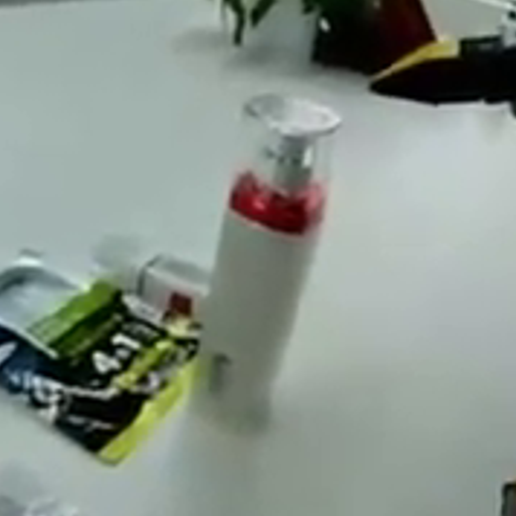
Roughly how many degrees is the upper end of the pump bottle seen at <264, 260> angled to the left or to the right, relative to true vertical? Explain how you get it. Ends: upper <294, 95>; lower <227, 424>
Axis, lower to upper (right, down, forward): (0.17, -0.88, -0.45)
Up: (0.20, -0.84, -0.51)
Result: 2° left
